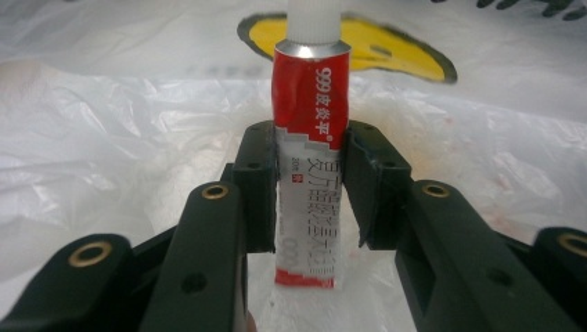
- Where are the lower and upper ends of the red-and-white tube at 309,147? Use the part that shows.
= 308,286 and 310,0
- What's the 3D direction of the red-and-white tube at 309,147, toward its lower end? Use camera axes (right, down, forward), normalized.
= [0.02, 0.91, 0.41]
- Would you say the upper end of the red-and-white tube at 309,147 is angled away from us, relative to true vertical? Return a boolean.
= true
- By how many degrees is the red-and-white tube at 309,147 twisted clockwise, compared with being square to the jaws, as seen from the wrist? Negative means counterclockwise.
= -1
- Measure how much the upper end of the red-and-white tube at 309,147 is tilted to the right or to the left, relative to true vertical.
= to the left by 3°
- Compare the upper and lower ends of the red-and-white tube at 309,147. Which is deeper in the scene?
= the lower end
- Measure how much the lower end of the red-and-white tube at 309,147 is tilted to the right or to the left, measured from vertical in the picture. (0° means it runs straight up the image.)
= 0°
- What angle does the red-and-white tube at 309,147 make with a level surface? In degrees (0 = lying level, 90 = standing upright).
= 62°
